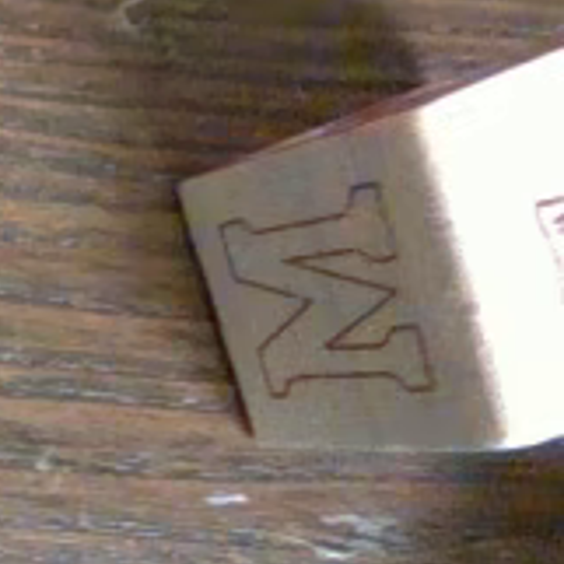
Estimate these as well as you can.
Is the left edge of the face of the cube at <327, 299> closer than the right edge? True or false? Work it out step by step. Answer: Normal (right, down, forward): [-0.77, 0.27, -0.57]
Result: False.
